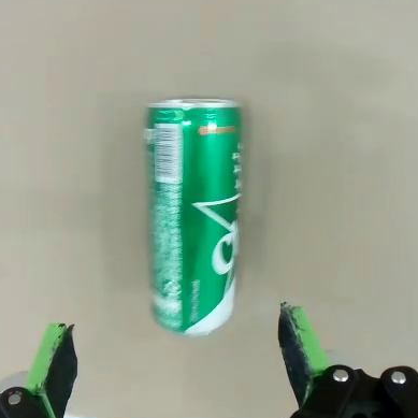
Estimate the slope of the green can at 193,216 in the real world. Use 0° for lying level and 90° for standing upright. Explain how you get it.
Ends: upper 191,99; lower 194,334
Axis, lower to upper (right, down, forward): [0.00, -0.96, -0.28]
Up: [-0.07, 0.29, -0.95]
Result: 1 degree.
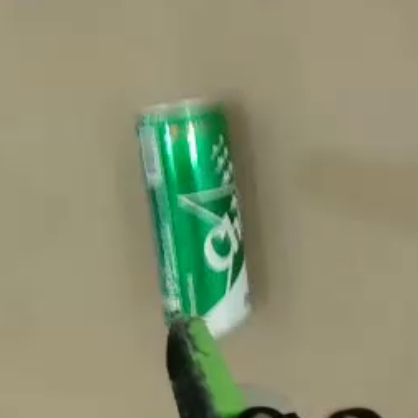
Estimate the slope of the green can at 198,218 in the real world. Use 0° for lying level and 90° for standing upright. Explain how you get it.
Ends: lower 213,336; upper 179,101
Axis, upper to lower (right, down, forward): [0.15, 0.97, 0.18]
Up: [-0.36, 0.20, -0.91]
Result: 1 degree.
